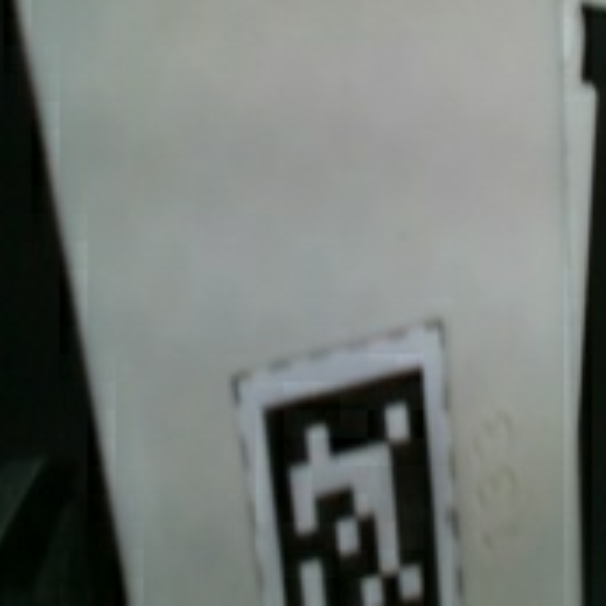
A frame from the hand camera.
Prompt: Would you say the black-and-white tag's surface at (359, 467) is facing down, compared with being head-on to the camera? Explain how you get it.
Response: Normal (right, down, forward): [-0.05, 0.35, -0.94]
Result: yes

